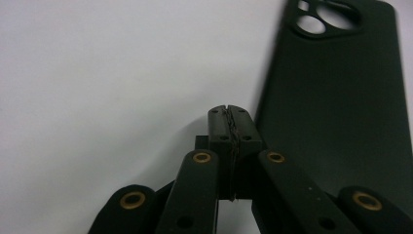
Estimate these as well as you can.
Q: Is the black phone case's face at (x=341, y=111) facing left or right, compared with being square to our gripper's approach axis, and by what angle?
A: 1 degree right.
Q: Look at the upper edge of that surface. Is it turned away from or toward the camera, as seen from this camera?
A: Away from the camera.
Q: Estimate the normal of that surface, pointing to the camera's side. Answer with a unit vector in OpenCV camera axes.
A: (0.01, -0.39, -0.92)
